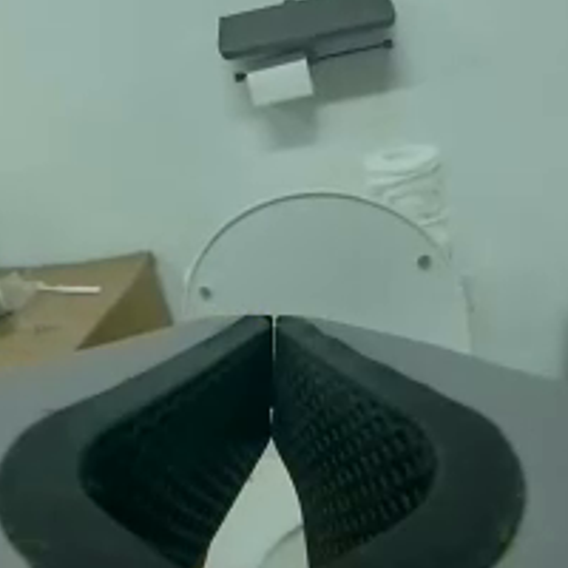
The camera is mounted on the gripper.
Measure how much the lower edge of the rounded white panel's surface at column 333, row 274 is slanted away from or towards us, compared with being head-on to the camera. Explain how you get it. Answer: Normal (right, down, forward): [-0.15, 0.40, -0.90]
Result: 23° away from us
